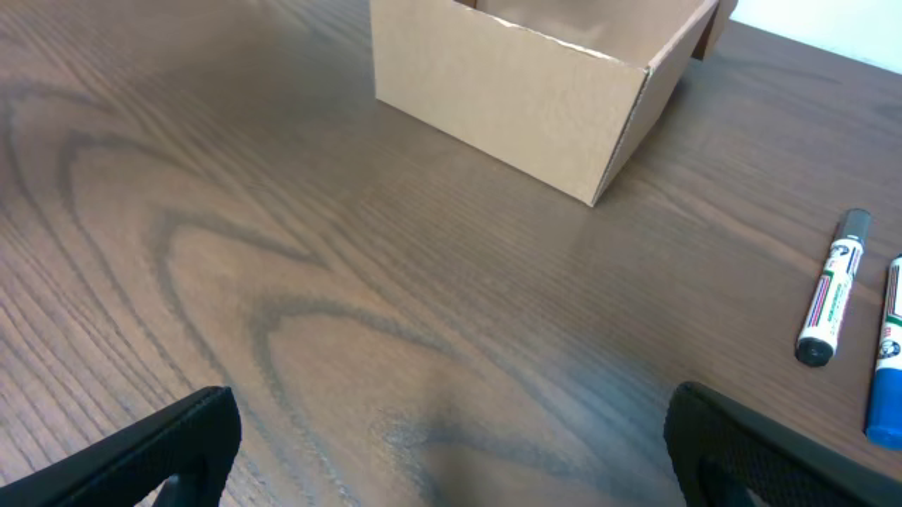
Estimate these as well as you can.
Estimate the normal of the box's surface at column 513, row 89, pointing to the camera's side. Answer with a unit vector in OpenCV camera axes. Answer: (-0.61, 0.57, -0.55)
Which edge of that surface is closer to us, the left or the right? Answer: Right.
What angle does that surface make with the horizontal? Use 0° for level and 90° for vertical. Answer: 89°.
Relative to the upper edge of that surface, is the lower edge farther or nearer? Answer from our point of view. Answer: Farther.
